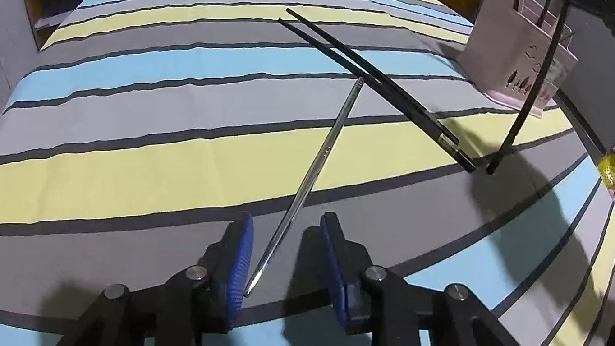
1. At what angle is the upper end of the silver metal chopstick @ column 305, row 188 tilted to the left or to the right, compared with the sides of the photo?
28° right.
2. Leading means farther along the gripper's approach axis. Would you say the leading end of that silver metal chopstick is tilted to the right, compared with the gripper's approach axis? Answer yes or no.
Yes.
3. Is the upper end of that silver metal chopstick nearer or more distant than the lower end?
More distant.
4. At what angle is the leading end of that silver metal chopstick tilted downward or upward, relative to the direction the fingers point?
30° up.
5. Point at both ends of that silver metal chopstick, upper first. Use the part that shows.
column 362, row 77 and column 244, row 296
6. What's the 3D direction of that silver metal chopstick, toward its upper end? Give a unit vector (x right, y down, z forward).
[0.38, -0.69, 0.61]
